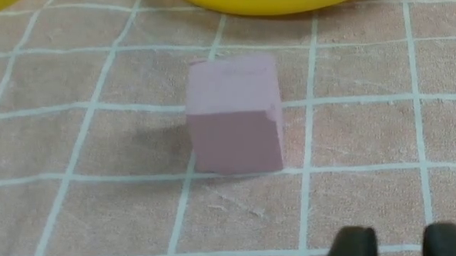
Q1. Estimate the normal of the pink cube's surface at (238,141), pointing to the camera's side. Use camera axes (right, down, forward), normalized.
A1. x=-0.10, y=0.69, z=-0.72

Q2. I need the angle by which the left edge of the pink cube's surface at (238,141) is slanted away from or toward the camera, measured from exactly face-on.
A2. away by 7°

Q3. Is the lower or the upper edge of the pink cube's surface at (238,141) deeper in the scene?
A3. lower

